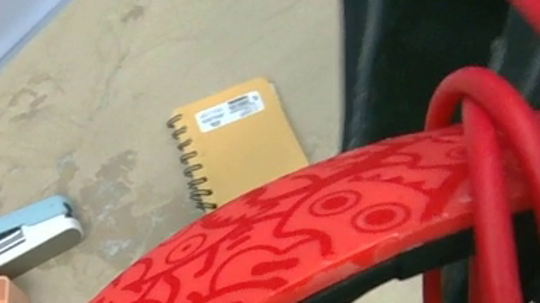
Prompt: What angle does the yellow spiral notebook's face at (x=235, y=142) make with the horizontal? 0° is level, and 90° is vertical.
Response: 3°

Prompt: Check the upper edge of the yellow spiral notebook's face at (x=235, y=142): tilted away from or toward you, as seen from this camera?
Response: away

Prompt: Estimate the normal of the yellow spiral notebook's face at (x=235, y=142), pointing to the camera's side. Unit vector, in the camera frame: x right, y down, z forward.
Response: (-0.03, -0.54, -0.84)

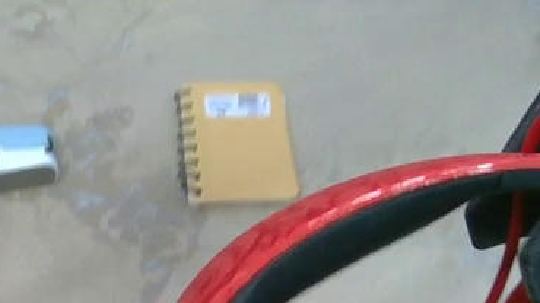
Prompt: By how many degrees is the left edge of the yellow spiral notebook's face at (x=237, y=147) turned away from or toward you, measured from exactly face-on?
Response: toward by 13°

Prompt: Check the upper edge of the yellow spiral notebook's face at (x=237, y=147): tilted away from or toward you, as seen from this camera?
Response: away

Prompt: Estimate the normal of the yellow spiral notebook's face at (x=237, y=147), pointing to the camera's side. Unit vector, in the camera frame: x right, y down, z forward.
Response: (0.23, -0.55, -0.80)

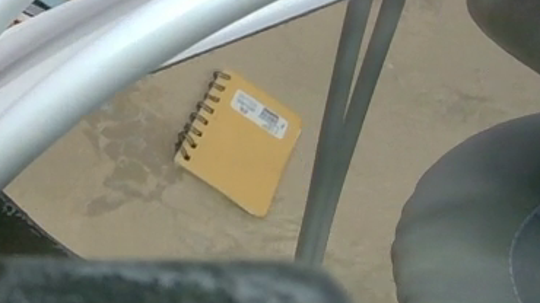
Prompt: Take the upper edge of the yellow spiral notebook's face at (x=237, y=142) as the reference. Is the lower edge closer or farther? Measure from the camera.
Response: closer

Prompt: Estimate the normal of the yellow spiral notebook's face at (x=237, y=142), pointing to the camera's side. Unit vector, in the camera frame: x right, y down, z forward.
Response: (0.55, -0.29, -0.78)

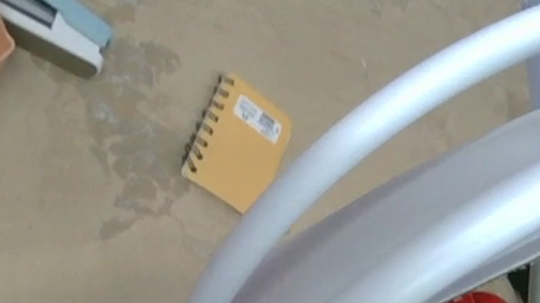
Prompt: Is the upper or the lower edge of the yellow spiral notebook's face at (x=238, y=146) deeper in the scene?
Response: upper

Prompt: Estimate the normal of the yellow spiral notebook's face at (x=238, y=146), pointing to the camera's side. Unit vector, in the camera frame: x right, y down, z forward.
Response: (0.61, -0.21, -0.76)

